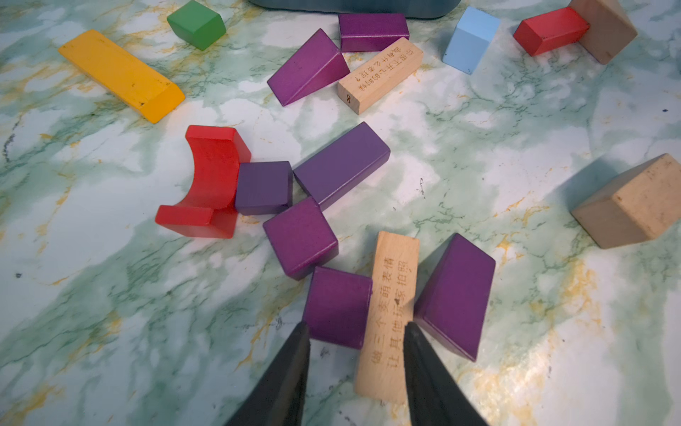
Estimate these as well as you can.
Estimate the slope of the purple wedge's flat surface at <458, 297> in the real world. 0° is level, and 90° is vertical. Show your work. Normal (right, down, forward): (0.17, -0.55, -0.82)
Up: (0.01, -0.33, -0.94)
Result: 17°
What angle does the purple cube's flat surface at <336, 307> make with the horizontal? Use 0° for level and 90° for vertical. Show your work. Normal (right, down, forward): (0.01, -0.33, -0.94)
Up: (0.01, -0.33, -0.94)
Result: 0°
